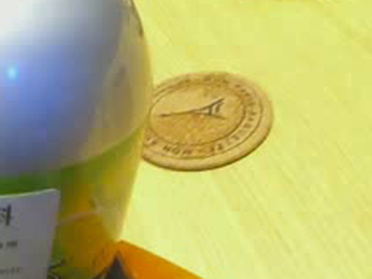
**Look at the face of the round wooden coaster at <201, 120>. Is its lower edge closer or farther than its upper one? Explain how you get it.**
Normal (right, down, forward): [-0.11, -0.70, -0.71]
Result: Closer

